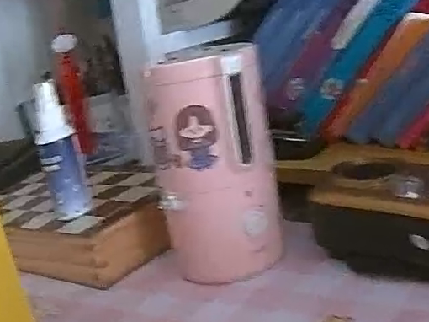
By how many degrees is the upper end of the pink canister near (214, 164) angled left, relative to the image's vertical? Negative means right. 10
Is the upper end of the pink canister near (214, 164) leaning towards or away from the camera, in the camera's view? towards the camera
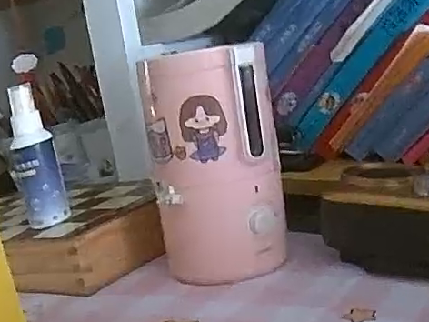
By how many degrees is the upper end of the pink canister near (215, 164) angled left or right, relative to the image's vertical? 6 deg left
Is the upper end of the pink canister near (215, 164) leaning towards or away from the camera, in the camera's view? towards the camera
